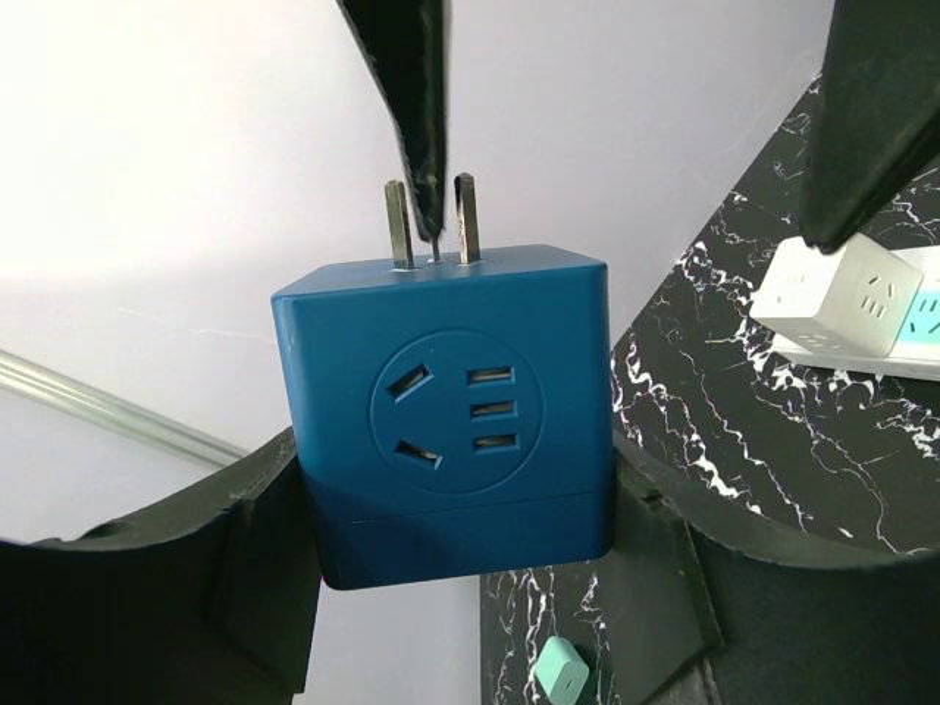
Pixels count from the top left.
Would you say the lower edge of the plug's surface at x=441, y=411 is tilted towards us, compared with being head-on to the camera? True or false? False
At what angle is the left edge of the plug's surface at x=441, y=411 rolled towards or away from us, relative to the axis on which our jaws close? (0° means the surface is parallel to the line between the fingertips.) Towards by 4°
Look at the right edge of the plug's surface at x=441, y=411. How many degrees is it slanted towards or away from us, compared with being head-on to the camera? Away by 2°
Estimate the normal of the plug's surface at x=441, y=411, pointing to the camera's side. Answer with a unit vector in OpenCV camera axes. x=0.07, y=0.27, z=-0.96
